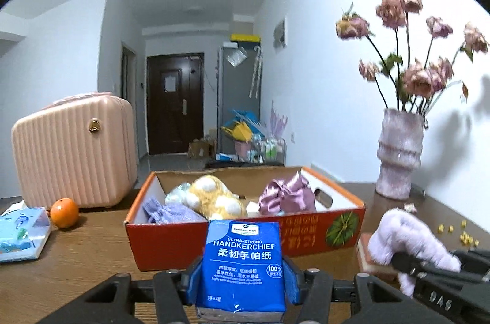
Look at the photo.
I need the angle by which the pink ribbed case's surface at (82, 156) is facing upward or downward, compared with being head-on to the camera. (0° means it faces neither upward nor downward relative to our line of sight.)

Downward by 13°.

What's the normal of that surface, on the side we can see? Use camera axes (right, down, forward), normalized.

x=0.22, y=0.23, z=-0.95

